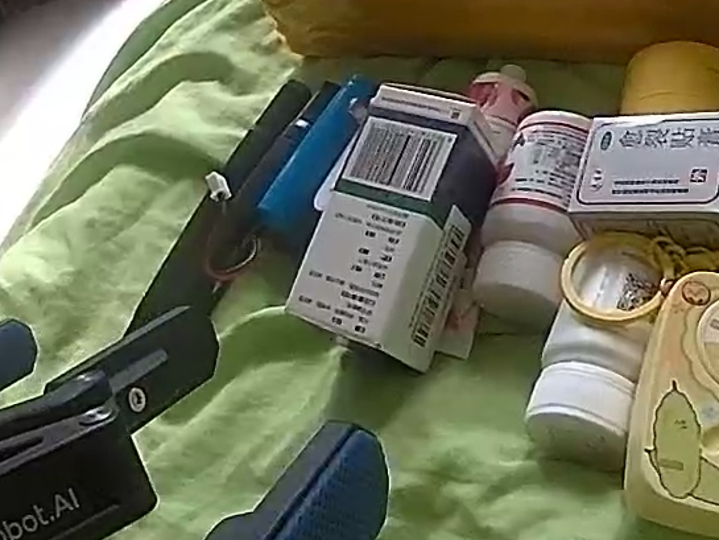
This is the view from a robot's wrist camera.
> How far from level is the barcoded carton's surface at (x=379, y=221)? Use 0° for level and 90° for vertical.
14 degrees.
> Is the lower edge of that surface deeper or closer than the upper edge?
Closer.
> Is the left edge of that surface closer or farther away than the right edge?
Farther away.
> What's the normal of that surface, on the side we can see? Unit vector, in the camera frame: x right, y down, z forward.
x=-0.45, y=-0.33, z=-0.83
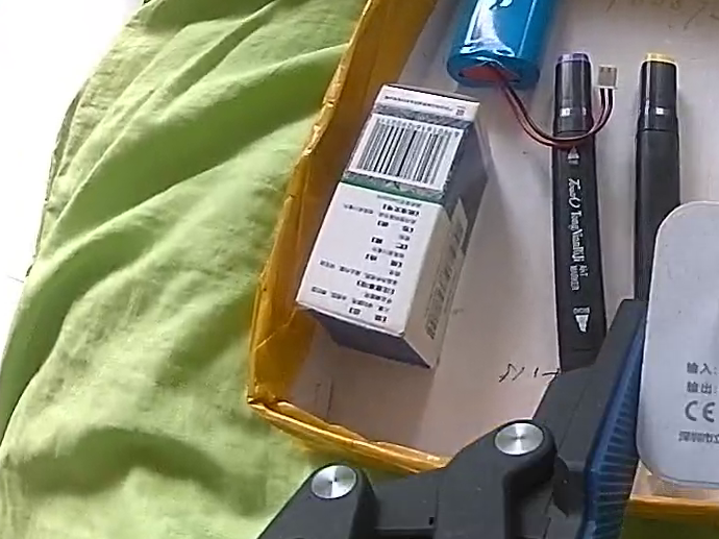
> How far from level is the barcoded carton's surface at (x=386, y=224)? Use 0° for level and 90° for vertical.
1 degree.
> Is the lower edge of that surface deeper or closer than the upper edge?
Closer.
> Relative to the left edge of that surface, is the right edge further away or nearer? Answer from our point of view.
Nearer.
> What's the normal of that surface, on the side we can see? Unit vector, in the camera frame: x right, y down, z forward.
x=-0.32, y=-0.37, z=-0.87
